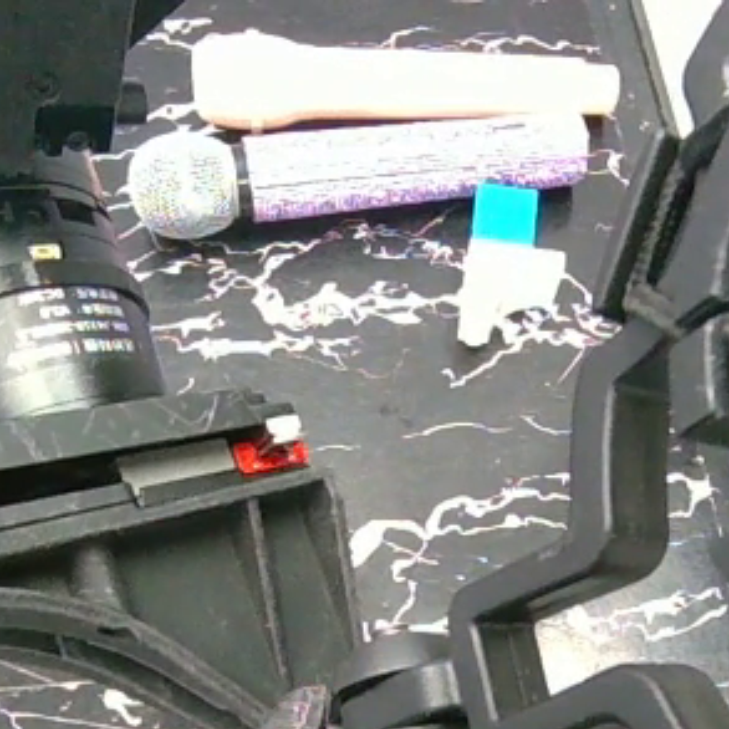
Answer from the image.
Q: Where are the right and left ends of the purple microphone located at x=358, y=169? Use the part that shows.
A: x=586, y=143 and x=131, y=195
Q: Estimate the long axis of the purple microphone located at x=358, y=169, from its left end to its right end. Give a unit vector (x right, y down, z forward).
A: x=0.97, y=-0.16, z=0.21
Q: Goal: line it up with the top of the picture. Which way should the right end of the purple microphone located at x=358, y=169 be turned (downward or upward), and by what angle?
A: Turn it downward by 7°.
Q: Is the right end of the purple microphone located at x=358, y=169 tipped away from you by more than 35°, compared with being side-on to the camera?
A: Nope.
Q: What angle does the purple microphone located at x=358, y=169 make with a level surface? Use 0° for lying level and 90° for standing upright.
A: 3°.
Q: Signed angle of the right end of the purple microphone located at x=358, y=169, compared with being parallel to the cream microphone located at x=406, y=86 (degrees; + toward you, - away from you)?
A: -6
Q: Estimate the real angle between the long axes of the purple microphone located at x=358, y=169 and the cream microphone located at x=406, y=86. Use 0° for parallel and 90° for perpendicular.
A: 9°.
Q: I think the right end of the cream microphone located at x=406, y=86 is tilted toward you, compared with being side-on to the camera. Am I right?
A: Nope.
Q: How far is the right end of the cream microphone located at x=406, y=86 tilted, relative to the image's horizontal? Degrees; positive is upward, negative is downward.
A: -1
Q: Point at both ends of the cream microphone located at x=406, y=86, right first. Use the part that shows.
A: x=618, y=92 and x=193, y=81
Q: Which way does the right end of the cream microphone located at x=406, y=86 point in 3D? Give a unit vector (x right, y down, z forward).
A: x=0.99, y=-0.03, z=0.13
